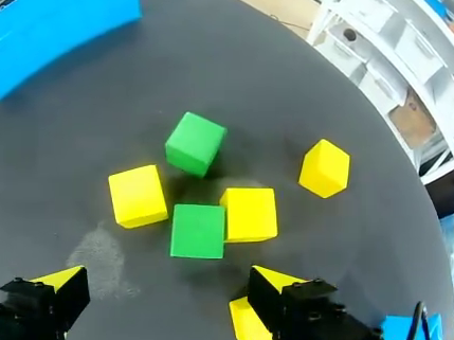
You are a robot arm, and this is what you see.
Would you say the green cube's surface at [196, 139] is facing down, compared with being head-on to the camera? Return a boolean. false
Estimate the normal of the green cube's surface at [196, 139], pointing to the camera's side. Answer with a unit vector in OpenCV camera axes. x=0.19, y=-0.31, z=-0.93
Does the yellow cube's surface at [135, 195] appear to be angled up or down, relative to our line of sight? up
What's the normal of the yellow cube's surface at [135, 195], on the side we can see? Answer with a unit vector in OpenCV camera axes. x=0.19, y=-0.35, z=-0.92
